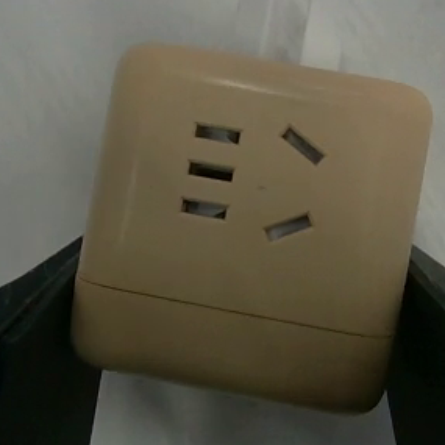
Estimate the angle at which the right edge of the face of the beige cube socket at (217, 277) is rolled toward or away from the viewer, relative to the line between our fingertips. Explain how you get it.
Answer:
Normal (right, down, forward): [-0.05, 0.02, -1.00]
Line between the fingertips: [1.00, 0.00, -0.04]
Result: toward by 1 deg
